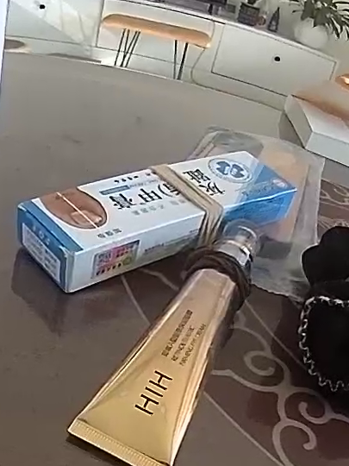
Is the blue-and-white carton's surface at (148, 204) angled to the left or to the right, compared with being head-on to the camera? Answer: to the right
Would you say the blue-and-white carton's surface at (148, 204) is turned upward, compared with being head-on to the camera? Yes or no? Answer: yes
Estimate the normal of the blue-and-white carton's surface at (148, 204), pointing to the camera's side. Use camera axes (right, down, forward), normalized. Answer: [0.26, -0.76, -0.60]
